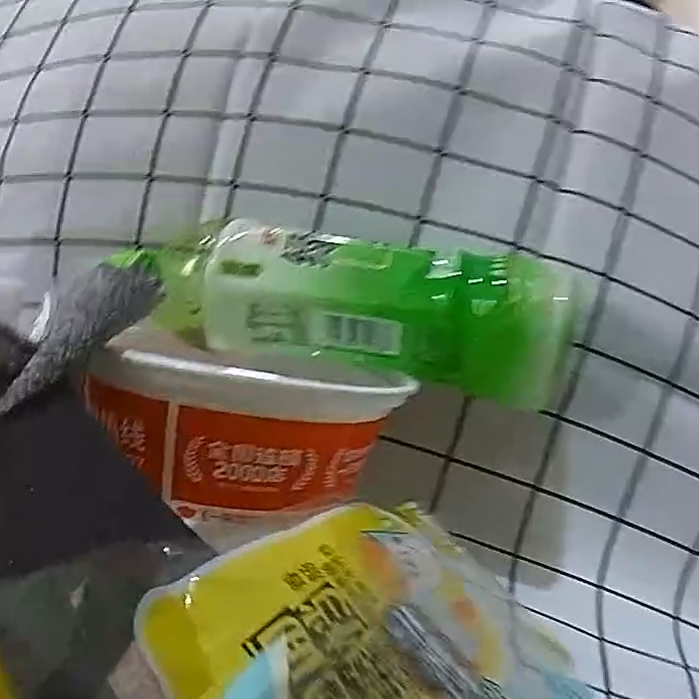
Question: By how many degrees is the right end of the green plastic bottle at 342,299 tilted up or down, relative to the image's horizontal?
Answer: Down by 9 deg.

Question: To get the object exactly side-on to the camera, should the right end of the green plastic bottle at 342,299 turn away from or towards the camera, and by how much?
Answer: Turn it away from the camera by 15 deg.

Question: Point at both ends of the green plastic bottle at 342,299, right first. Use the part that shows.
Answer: 568,351 and 110,282

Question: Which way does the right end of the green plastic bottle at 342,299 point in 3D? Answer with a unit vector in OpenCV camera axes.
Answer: x=0.96, y=0.18, z=-0.21

